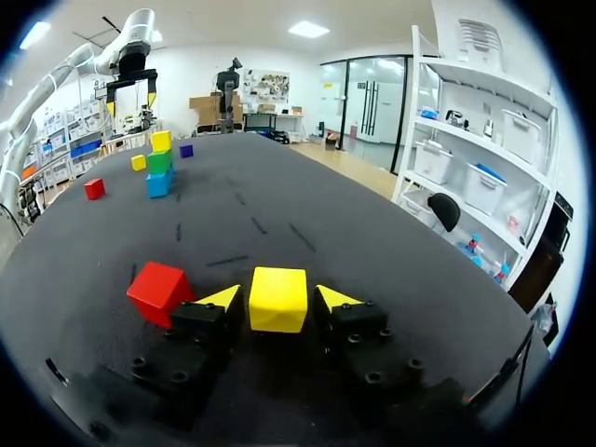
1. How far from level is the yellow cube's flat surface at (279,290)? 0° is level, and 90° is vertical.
3°.
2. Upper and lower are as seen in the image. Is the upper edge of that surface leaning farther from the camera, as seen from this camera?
Yes.
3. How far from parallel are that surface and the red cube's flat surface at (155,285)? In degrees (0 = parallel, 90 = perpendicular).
3°.
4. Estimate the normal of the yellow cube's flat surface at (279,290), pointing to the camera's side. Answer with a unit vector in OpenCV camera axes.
(0.13, -0.81, -0.57)
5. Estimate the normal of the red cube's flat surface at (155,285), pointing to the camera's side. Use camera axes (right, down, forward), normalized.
(0.12, -0.84, -0.53)
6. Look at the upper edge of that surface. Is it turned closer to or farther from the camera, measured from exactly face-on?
Farther from the camera.
